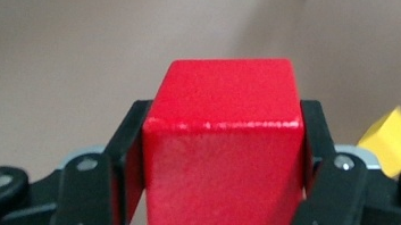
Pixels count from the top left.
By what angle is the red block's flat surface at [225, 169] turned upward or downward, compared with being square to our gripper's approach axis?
Downward by 3 degrees.
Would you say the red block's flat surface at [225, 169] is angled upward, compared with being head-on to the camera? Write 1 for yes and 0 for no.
0
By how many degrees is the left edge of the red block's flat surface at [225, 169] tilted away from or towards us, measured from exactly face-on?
Away from us by 5 degrees.
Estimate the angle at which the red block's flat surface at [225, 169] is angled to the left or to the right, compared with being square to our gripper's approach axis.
To the left by 1 degree.
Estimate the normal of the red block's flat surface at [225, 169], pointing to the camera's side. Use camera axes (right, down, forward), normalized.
[-0.13, 0.45, -0.88]
